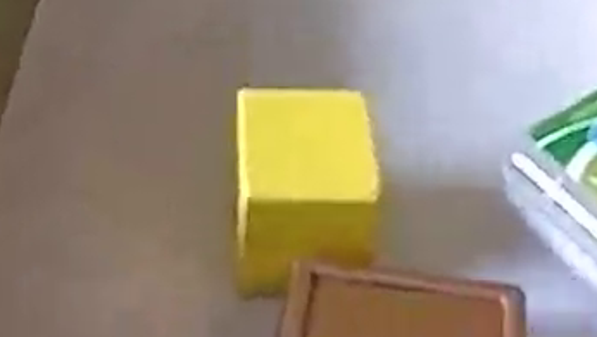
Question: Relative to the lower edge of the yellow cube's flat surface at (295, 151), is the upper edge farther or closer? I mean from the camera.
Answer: farther

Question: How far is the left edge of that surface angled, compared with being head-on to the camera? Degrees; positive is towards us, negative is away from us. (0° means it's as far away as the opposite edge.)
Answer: 5

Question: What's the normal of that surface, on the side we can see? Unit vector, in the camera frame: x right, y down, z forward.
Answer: x=0.07, y=-0.66, z=-0.75

